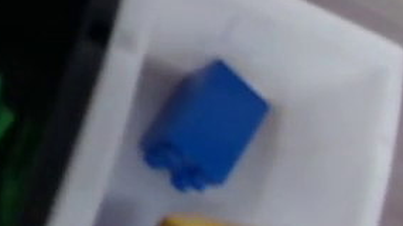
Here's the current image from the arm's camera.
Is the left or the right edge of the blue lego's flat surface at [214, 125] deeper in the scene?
right
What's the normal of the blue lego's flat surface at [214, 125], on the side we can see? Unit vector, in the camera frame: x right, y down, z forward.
[0.44, -0.12, -0.89]
